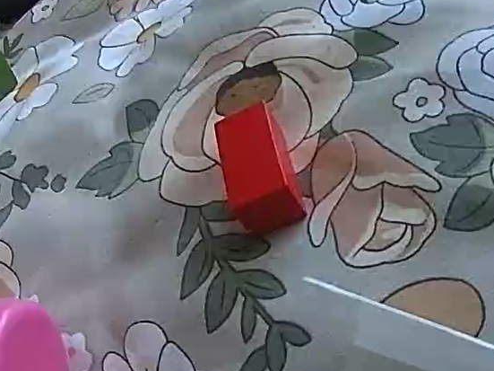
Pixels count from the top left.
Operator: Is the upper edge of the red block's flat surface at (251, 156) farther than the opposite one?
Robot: yes
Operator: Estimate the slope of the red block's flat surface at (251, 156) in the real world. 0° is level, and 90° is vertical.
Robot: 2 degrees
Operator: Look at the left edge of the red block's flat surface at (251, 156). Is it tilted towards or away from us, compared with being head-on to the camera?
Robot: away
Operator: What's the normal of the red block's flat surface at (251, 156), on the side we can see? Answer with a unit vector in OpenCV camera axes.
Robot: [-0.41, -0.52, -0.75]
